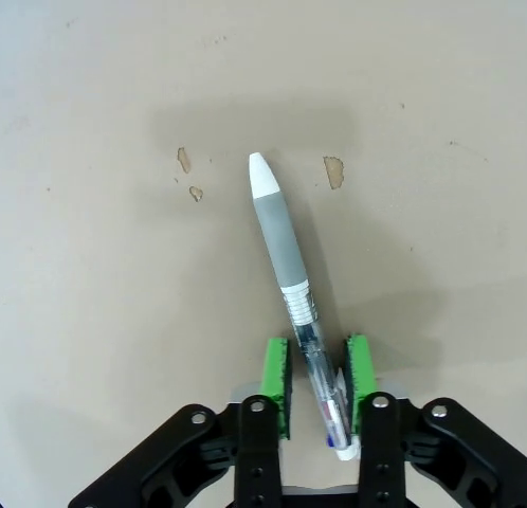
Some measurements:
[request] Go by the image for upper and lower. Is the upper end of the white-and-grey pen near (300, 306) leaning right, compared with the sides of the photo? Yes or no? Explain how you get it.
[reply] Ends: upper (254, 153); lower (348, 458)
Result: No
